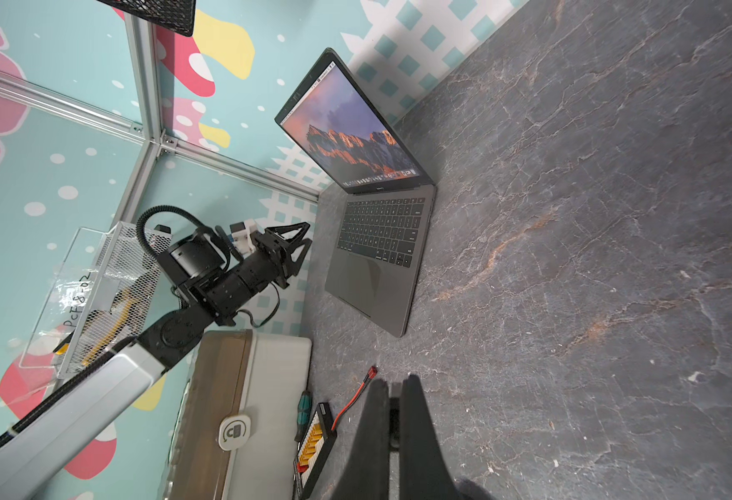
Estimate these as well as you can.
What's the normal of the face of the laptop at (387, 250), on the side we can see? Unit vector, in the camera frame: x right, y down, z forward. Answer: [-0.85, -0.23, -0.47]
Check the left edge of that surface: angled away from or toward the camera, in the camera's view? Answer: away
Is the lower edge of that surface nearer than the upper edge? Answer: yes
